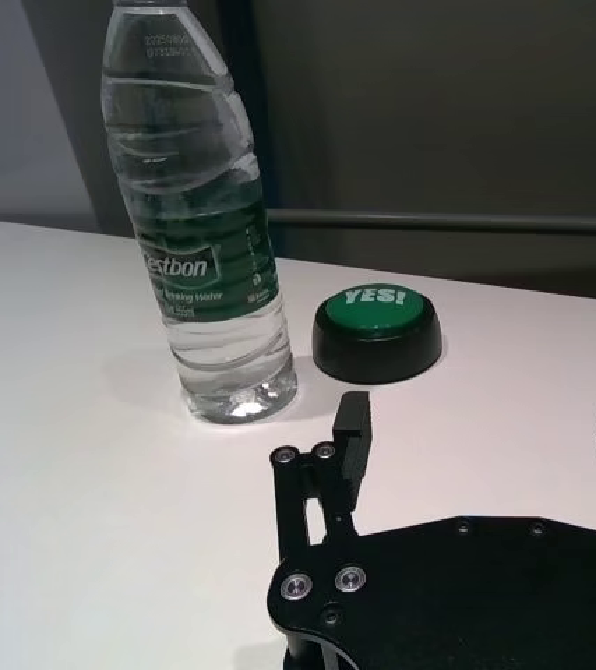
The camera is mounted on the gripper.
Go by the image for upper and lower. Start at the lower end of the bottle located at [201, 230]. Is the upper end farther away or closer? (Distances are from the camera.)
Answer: Closer
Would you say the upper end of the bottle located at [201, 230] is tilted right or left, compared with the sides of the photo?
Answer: Left
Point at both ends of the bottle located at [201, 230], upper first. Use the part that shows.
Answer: [145, 0] and [248, 420]
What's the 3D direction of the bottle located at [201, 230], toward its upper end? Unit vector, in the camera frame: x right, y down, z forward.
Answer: [-0.15, -0.88, -0.45]
